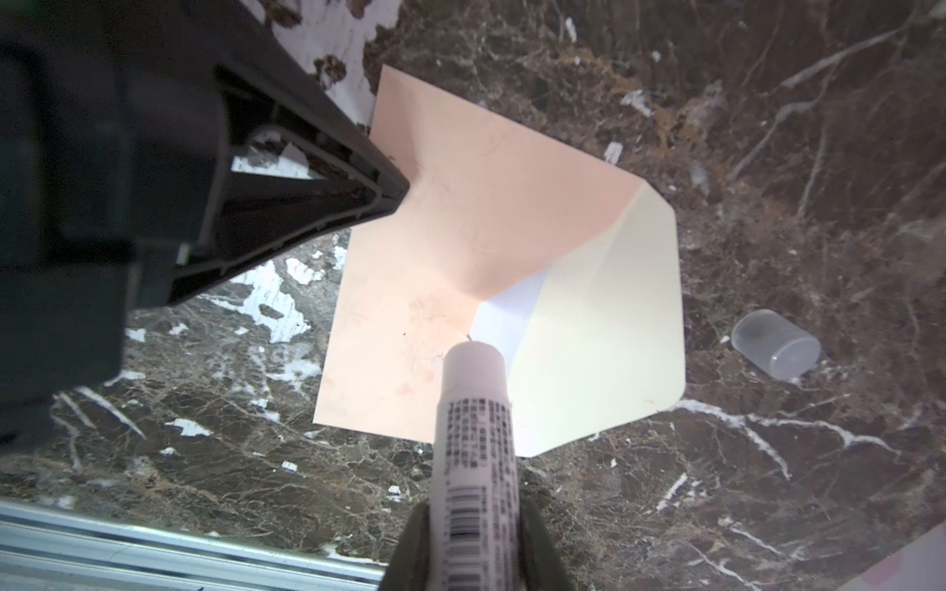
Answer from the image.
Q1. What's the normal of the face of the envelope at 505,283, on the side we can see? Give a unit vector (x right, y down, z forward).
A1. (0.10, 0.45, -0.89)

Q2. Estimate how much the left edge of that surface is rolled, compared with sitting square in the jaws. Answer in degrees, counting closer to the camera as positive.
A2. 5

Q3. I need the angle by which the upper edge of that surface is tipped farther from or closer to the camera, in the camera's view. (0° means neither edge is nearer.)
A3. 25 deg closer to the camera.

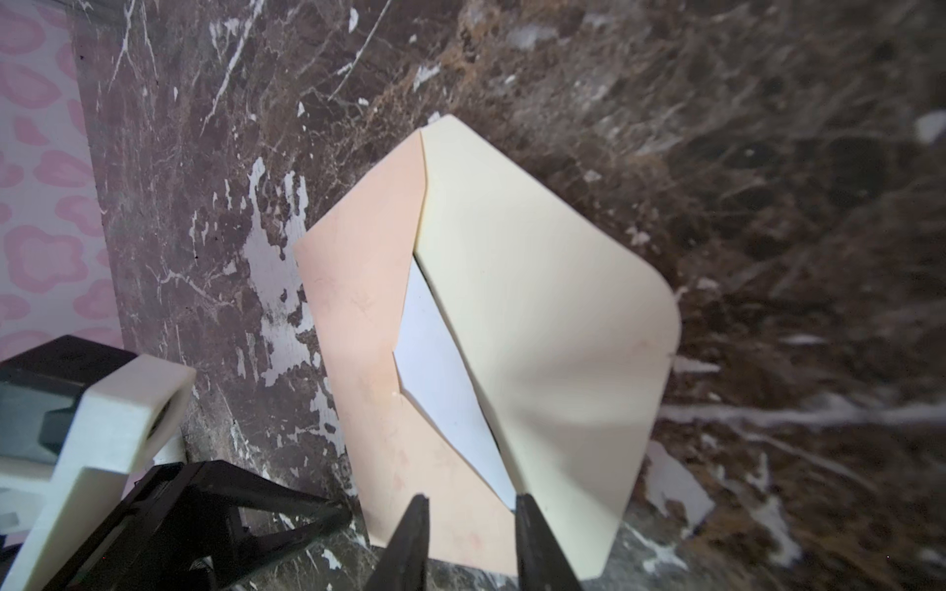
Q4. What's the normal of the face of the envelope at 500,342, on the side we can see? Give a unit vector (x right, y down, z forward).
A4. (-0.55, 0.12, -0.83)

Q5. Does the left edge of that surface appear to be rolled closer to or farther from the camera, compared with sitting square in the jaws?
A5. Farther from the camera.

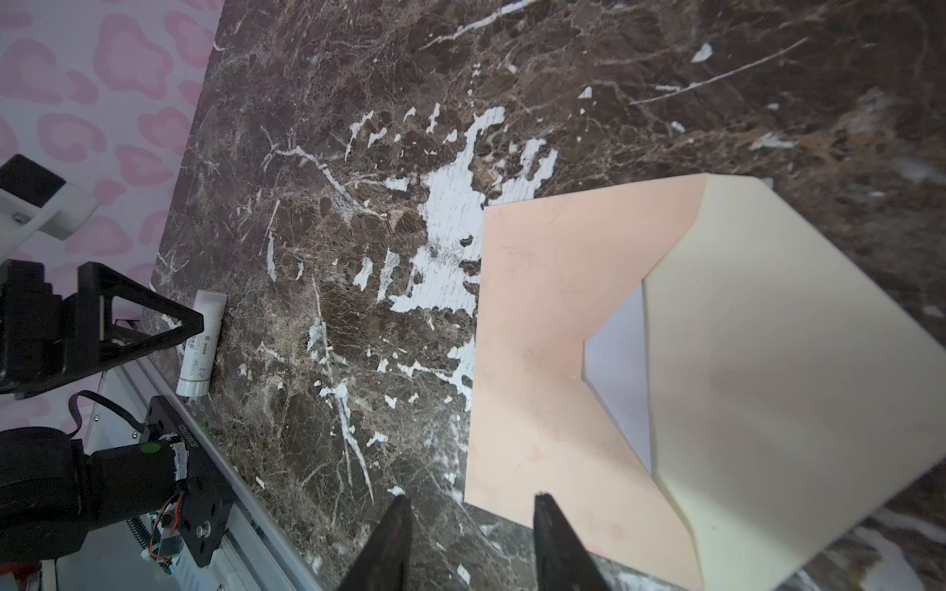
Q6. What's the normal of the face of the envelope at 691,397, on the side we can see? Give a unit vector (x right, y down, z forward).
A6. (-0.49, -0.11, -0.87)

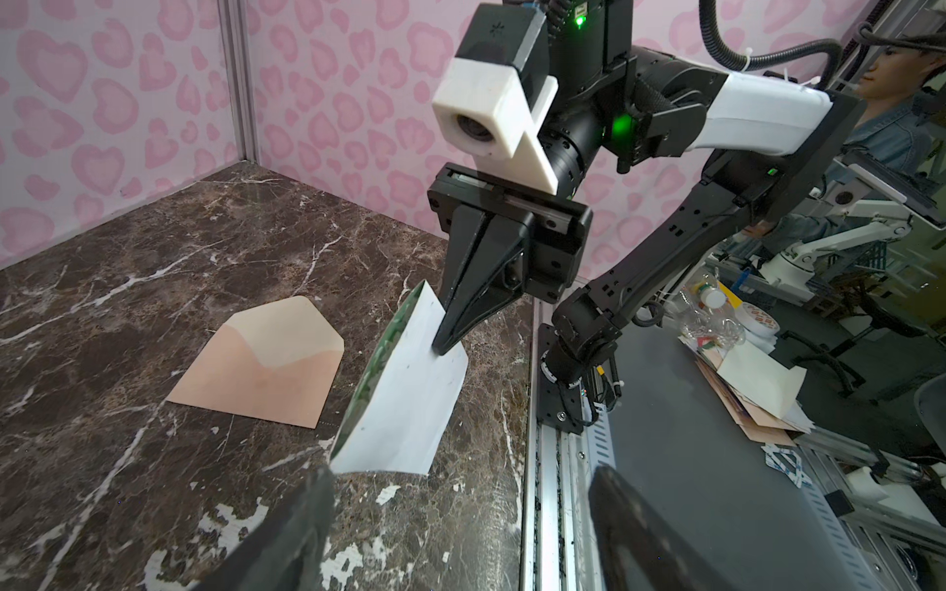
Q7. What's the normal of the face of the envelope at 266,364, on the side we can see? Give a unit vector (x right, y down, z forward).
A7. (0.30, -0.72, -0.63)

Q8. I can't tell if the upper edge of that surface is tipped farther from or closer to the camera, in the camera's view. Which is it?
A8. Farther from the camera.

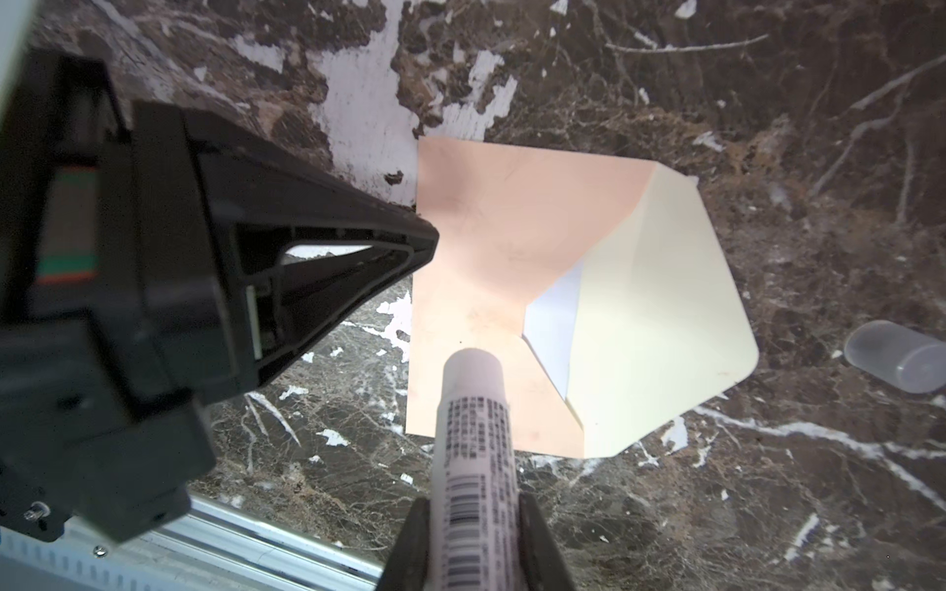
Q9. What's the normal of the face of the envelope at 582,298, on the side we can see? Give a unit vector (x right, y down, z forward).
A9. (-0.06, 0.31, -0.95)

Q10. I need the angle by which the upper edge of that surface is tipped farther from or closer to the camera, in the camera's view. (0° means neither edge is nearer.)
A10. 19 deg closer to the camera.

